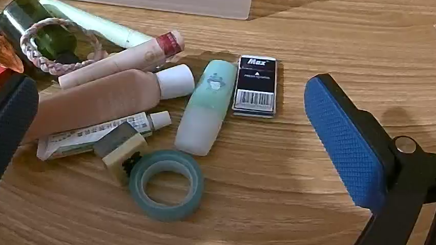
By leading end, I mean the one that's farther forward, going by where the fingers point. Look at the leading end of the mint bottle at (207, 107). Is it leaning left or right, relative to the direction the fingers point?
right

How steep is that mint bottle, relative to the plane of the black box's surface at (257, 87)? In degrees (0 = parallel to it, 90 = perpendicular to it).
1 degree

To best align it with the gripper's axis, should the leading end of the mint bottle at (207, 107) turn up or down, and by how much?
turn it down by 23 degrees

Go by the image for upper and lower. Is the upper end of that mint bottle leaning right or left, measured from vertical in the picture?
right

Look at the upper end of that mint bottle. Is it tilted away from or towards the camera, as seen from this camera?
away

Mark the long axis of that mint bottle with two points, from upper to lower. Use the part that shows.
(225, 60) and (189, 153)

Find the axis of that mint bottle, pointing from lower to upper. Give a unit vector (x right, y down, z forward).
(0.28, -0.83, 0.48)

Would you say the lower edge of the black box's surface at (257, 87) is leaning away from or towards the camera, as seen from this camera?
towards

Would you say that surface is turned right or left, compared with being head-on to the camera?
right

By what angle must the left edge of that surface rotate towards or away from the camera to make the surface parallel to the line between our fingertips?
turn it towards the camera by 2 degrees

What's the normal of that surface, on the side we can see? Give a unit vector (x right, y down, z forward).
(0.08, -0.50, -0.86)

